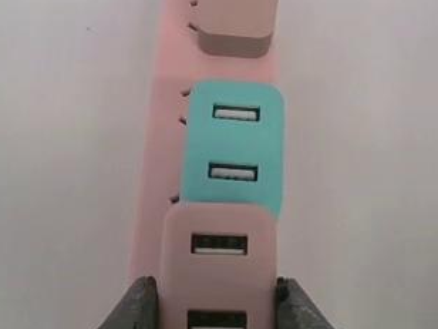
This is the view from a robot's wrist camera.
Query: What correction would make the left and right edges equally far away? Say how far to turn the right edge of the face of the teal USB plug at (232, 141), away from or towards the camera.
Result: turn it 6 degrees towards the camera
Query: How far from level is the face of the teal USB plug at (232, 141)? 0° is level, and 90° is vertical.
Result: 7 degrees
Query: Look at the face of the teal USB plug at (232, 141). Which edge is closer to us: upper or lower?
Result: lower
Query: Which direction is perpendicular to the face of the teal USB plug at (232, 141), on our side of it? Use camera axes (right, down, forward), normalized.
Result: [0.08, -0.38, -0.92]
